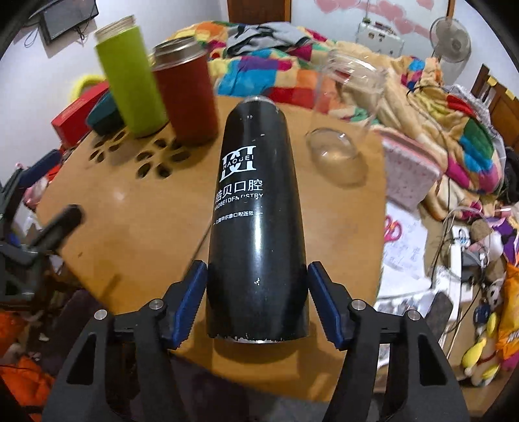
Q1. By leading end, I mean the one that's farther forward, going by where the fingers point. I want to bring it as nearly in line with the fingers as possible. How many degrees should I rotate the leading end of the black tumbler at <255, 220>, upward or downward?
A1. Turn it down by 47 degrees.

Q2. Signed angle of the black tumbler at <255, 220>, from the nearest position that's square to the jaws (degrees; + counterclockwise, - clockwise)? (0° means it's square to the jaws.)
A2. 1

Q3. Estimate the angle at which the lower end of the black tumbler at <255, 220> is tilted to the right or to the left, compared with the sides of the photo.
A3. Right by 1 degree.

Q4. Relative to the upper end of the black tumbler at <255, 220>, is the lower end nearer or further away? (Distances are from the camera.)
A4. Nearer.

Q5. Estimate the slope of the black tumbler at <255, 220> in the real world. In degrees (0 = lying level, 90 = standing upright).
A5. 0 degrees.

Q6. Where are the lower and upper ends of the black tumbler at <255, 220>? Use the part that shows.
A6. <257, 343> and <254, 96>

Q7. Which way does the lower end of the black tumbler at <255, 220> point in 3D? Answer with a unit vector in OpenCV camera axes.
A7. [0.02, 0.87, -0.49]

